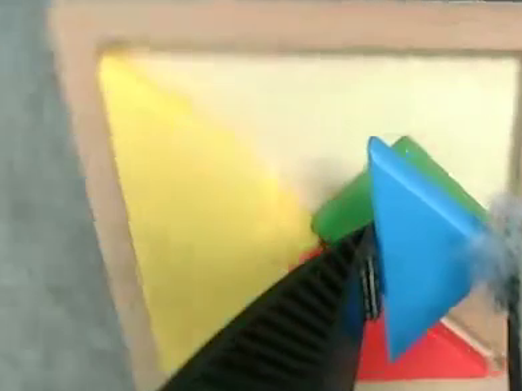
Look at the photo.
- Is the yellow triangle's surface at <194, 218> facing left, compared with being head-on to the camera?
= Yep
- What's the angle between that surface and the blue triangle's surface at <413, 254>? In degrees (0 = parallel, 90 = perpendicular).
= 6°
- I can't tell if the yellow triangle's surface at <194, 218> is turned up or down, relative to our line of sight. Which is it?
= Down
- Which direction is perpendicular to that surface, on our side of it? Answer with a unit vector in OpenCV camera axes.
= x=-0.25, y=0.50, z=-0.83
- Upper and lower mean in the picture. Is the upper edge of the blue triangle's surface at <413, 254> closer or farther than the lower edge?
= Closer
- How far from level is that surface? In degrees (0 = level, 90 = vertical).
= 7°
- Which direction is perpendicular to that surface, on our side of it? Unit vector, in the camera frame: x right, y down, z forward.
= x=-0.31, y=0.42, z=-0.85
